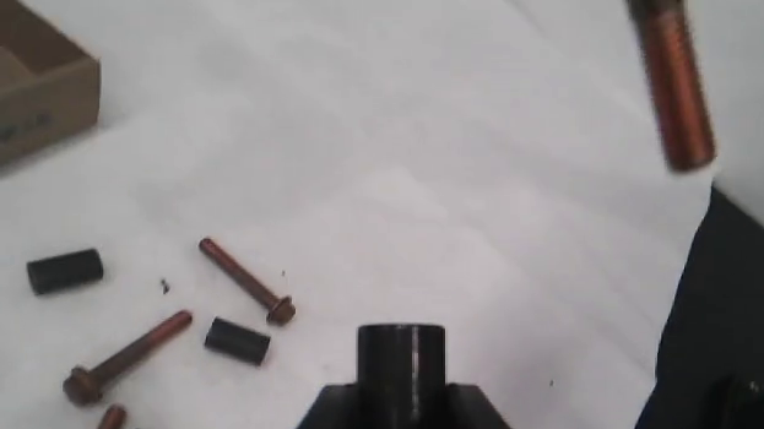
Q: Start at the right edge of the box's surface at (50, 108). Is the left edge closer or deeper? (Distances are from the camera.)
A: closer
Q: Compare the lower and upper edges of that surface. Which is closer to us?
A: upper
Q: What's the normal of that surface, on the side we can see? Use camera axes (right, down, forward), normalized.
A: x=0.77, y=0.62, z=-0.17
